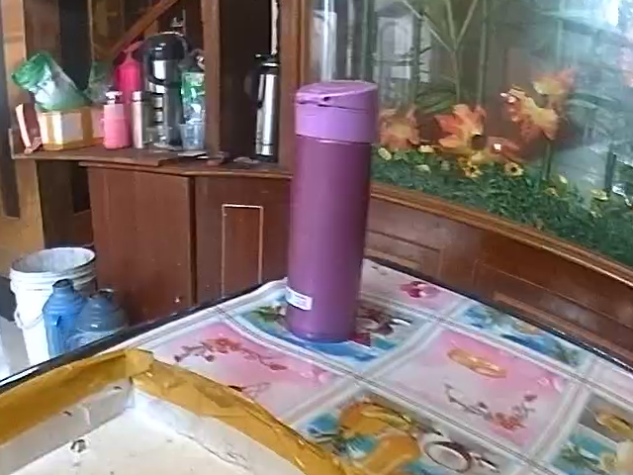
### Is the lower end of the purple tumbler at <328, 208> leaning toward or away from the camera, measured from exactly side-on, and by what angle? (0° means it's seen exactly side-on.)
12° away from the camera

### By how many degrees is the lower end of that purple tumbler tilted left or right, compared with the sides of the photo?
4° left

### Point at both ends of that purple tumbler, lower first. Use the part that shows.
<317, 341> and <335, 78>

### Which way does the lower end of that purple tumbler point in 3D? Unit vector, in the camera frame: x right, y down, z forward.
[-0.09, 0.97, 0.24]

